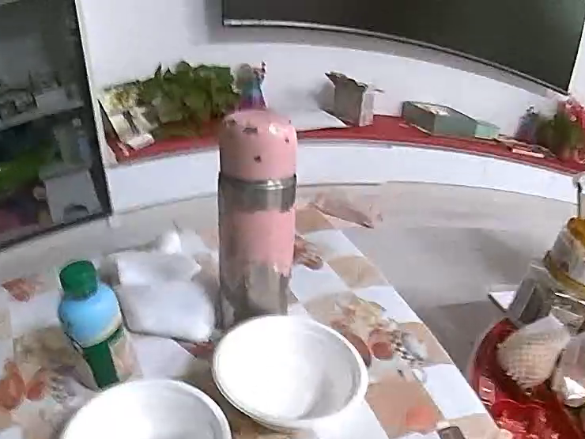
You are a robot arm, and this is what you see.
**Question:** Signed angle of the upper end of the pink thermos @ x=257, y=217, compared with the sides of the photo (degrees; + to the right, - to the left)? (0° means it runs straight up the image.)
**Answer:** 2

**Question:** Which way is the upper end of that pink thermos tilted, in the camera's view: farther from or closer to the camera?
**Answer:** closer

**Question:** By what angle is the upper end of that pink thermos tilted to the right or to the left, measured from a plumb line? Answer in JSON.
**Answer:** {"direction": "left", "degrees": 1}

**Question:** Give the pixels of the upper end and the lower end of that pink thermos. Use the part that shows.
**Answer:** x=260, y=109 and x=253, y=328

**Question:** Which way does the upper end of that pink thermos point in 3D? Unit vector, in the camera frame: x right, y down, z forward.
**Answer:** [0.09, -0.89, -0.45]

